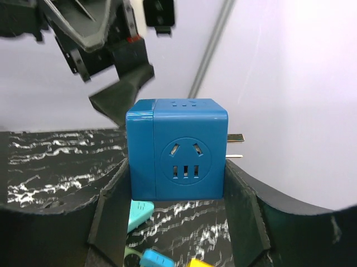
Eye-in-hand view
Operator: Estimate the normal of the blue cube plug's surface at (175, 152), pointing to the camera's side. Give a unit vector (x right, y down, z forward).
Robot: (0.02, 0.25, -0.97)
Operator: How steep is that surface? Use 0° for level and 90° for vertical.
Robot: 71°
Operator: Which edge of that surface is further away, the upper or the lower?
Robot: The lower edge
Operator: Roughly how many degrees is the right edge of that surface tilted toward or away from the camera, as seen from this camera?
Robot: Away from the camera by 1°
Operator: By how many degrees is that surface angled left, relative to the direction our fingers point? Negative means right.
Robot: -2
